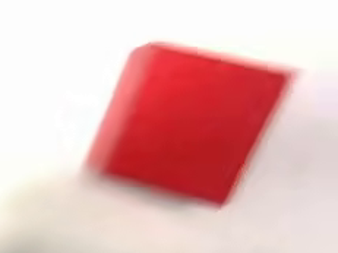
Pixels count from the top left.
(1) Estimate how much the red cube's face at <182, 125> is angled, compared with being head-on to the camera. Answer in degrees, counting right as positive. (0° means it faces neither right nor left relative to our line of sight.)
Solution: 12
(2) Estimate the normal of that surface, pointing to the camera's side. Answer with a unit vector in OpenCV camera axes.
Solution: (0.19, 0.04, -0.98)
